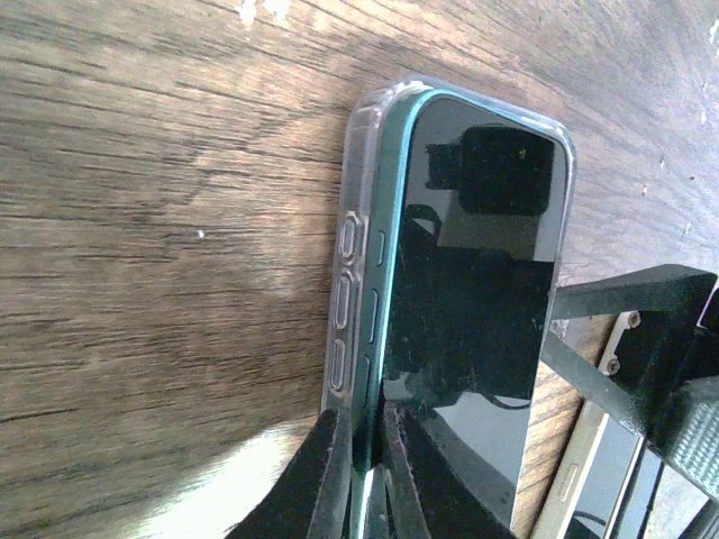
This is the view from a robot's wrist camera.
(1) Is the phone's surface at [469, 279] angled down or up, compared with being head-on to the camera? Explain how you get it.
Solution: Normal (right, down, forward): [0.60, 0.18, -0.78]
Result: down
